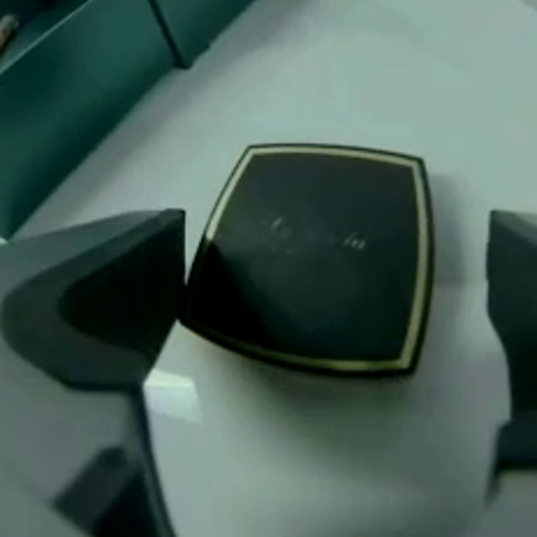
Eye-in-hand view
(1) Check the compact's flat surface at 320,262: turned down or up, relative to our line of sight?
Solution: Up
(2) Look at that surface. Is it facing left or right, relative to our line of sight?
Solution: Left
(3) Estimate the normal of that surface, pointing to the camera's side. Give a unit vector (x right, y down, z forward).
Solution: x=-0.26, y=-0.29, z=-0.92
